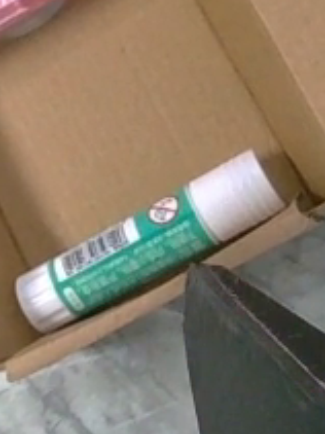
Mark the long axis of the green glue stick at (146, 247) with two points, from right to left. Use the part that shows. (270, 180) and (25, 312)
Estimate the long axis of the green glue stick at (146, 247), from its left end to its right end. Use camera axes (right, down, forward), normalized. [0.86, -0.48, -0.17]
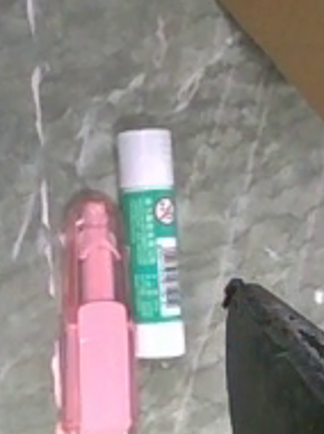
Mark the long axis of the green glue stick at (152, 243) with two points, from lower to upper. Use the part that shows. (161, 358) and (143, 130)
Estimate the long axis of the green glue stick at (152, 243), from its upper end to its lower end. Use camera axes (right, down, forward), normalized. [0.08, 1.00, -0.04]
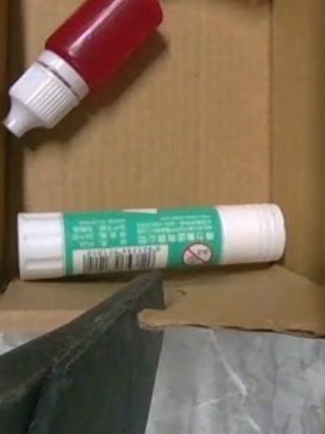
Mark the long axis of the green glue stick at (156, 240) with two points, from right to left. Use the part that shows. (283, 230) and (19, 250)
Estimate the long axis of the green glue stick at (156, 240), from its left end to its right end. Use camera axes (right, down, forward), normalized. [0.97, -0.06, 0.25]
